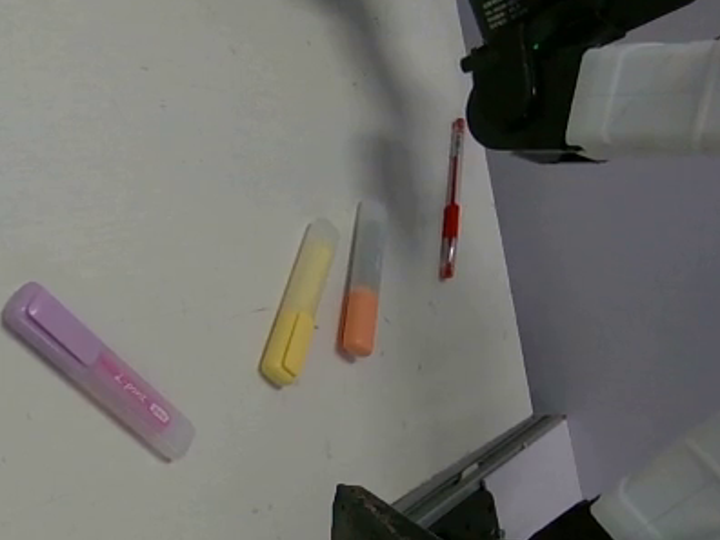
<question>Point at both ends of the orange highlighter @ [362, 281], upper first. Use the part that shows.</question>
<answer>[371, 203] and [354, 357]</answer>
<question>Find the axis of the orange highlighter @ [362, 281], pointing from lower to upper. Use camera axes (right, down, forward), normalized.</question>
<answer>[0.07, -0.84, 0.54]</answer>
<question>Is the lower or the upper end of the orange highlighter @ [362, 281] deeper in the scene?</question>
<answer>The upper end</answer>
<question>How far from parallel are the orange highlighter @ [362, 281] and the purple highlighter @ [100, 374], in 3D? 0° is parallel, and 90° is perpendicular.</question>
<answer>77°</answer>
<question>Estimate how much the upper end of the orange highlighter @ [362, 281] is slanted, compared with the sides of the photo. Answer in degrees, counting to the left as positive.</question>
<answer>-6</answer>
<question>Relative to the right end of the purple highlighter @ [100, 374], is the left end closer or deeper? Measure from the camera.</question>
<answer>Closer</answer>
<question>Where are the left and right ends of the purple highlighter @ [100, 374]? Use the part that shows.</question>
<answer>[10, 298] and [188, 448]</answer>
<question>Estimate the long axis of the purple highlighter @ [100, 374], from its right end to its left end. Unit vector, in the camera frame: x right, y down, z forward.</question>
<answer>[-0.50, -0.67, -0.55]</answer>
